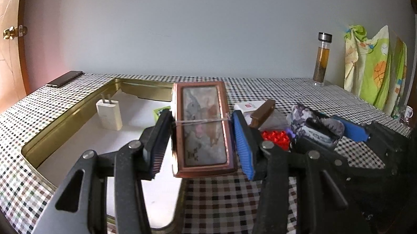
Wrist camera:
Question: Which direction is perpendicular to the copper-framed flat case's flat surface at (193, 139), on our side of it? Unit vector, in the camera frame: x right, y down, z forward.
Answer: (0.15, -0.30, -0.94)

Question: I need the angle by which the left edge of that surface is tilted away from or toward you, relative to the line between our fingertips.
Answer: 5 degrees toward

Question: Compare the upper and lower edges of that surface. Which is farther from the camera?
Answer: upper

